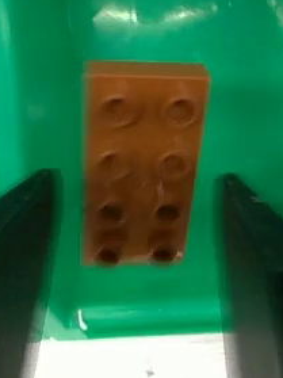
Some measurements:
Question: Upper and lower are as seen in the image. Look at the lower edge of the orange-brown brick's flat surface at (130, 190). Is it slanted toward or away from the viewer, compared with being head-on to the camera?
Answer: away from the viewer

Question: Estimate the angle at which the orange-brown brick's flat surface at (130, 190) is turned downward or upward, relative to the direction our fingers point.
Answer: 24° upward

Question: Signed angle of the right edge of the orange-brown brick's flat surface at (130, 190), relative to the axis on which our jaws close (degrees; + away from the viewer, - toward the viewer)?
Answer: 8

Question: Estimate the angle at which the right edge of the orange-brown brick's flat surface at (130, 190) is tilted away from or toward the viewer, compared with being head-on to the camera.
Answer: 7° away from the viewer

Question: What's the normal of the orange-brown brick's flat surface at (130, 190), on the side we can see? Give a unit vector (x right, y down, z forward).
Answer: x=0.12, y=0.55, z=-0.83

